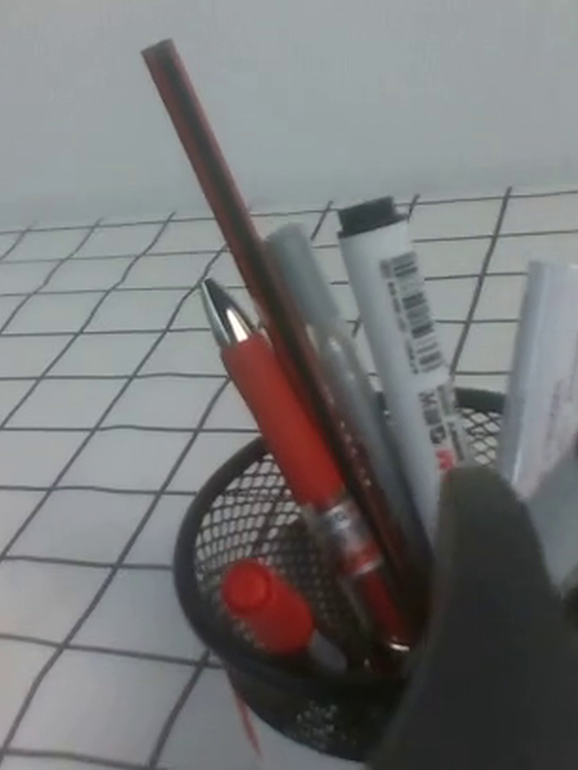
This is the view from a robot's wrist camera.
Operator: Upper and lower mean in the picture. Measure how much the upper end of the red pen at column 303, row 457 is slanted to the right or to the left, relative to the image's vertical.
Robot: 29 degrees left
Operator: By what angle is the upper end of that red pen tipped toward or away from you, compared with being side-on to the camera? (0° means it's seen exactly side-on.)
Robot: 3 degrees toward
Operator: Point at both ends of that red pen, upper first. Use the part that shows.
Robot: column 206, row 280 and column 407, row 644
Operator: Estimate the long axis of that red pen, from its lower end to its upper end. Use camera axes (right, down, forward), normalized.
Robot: x=-0.48, y=-0.88, z=0.00
